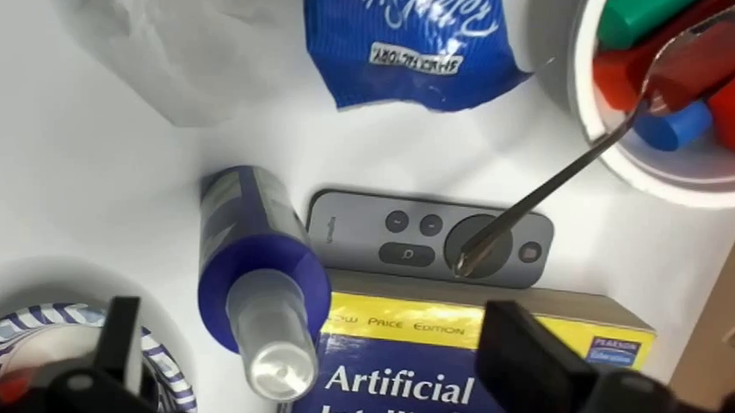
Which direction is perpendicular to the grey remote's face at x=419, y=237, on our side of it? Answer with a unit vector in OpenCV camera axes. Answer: [0.23, 0.21, -0.95]
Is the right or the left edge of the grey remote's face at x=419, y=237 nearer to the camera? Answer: the left edge
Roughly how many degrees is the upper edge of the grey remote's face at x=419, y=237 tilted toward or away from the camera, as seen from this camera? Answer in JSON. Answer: {"direction": "toward", "degrees": 16}
